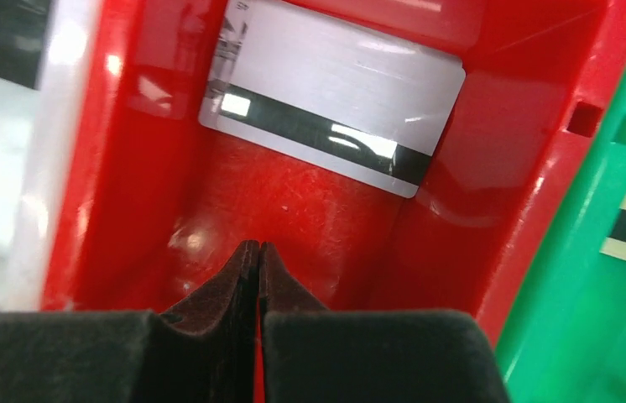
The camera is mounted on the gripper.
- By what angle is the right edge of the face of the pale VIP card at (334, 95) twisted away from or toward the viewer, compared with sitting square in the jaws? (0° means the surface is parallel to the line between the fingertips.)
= Toward the viewer by 2°
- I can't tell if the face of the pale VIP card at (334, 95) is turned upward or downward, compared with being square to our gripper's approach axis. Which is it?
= Upward
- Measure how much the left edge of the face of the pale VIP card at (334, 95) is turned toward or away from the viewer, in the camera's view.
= Toward the viewer by 7°
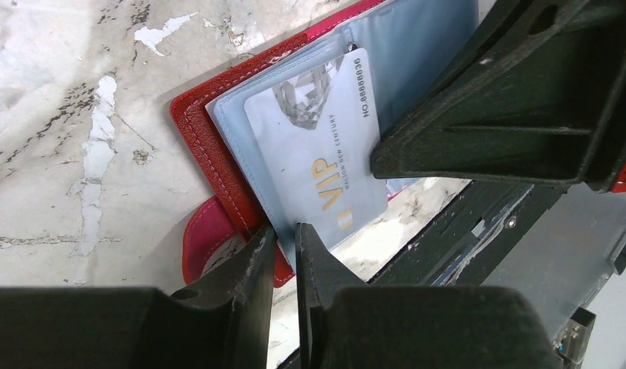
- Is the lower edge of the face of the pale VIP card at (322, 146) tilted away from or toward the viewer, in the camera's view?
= Away from the viewer
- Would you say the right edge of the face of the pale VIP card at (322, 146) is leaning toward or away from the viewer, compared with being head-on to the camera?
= Away from the viewer
